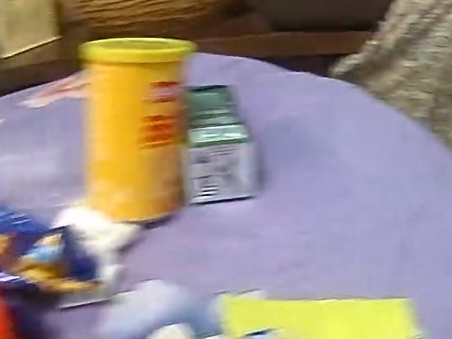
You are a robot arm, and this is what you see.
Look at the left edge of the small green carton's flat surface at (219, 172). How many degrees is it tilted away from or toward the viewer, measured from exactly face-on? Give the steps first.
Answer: Normal (right, down, forward): [0.13, 0.44, -0.89]
Result: toward by 8 degrees
